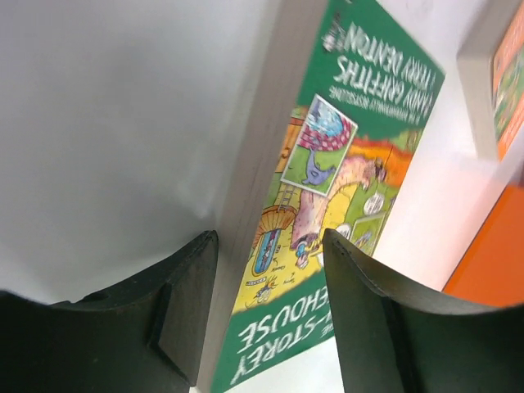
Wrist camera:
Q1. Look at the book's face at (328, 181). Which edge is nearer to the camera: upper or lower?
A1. Upper

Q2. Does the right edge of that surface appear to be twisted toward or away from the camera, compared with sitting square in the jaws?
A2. Away

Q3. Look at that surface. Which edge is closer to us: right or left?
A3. Left

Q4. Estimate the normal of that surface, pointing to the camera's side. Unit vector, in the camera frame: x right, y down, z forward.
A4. (0.66, 0.35, -0.66)

